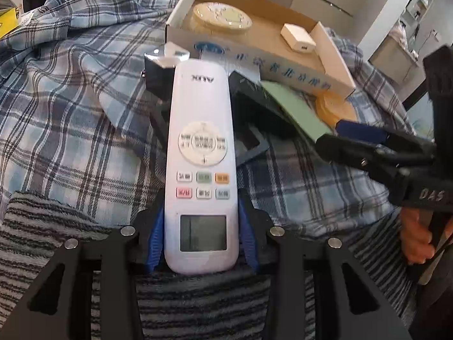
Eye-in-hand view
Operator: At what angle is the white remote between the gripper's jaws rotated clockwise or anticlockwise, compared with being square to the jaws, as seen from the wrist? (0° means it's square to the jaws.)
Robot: 0 degrees.
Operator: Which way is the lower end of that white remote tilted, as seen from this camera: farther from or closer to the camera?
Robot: Closer.
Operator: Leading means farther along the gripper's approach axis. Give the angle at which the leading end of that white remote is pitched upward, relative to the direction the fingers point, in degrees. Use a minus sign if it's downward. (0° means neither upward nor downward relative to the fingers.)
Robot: 51
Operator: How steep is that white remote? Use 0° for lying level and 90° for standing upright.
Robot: 5 degrees.
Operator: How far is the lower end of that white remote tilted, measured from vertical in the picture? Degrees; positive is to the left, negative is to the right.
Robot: 1
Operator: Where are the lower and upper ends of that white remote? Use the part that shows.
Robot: column 199, row 274 and column 202, row 59
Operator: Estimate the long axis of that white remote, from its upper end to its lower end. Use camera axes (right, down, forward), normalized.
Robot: [0.03, 0.96, -0.28]
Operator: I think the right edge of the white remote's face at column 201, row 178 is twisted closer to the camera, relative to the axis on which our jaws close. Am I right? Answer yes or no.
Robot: No.
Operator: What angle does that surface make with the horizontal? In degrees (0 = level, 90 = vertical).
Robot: 5 degrees.
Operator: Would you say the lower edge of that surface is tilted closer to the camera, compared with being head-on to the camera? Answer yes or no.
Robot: Yes.
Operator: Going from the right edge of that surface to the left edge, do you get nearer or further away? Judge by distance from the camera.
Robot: Nearer.
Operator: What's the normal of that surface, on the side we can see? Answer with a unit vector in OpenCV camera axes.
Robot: [0.26, -0.28, -0.92]
